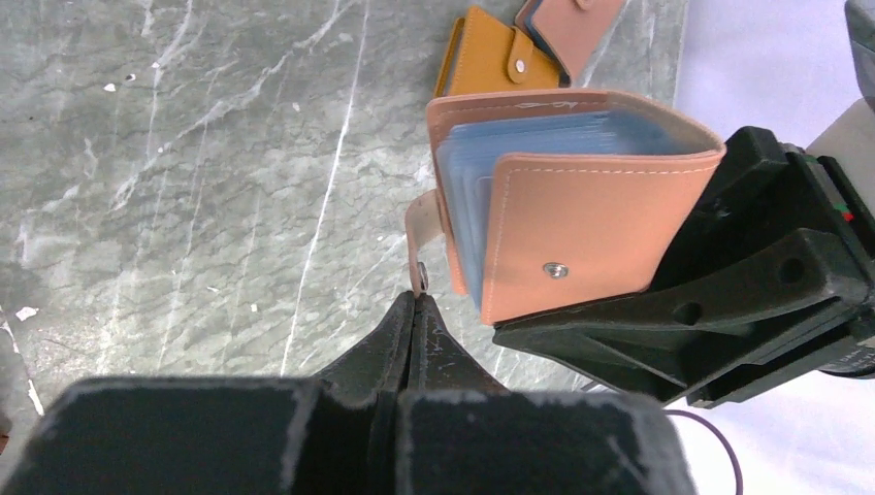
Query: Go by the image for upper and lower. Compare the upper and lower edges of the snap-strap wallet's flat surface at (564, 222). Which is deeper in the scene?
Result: lower
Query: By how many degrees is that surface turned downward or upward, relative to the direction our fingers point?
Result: down by 3°
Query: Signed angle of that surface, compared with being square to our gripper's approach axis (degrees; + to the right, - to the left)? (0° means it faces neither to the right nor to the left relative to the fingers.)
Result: -6
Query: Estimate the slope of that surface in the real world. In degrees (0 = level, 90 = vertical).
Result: 53°
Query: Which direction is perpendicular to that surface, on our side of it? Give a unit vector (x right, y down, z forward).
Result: [-0.11, 0.80, -0.59]
